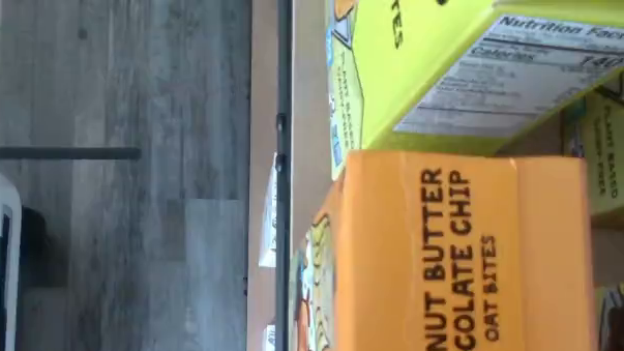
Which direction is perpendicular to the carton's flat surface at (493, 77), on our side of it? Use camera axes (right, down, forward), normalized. [-0.01, 0.96, -0.26]
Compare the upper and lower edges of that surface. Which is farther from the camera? lower
